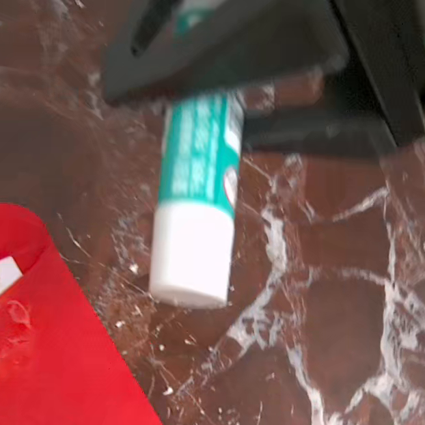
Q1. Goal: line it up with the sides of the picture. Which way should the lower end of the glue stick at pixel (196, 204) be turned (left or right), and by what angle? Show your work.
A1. Ends: lower (185, 306); upper (209, 86)
Result: Turn it right by 6°.

